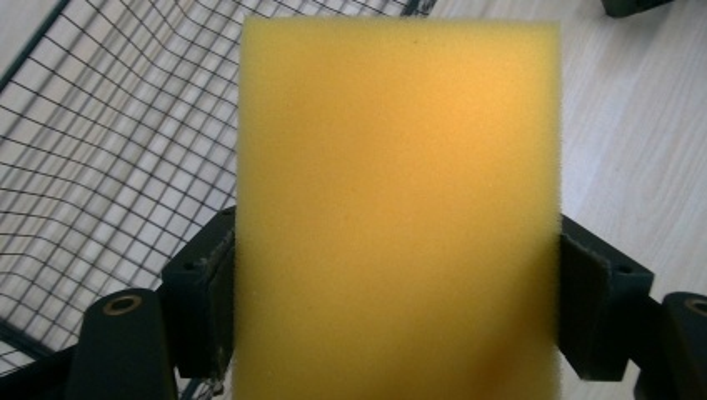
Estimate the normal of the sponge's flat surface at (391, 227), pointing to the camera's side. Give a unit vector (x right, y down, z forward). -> (0.02, 0.04, -1.00)
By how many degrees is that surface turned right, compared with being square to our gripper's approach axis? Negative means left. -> 1
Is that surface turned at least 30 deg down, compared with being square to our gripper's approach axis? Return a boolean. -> False
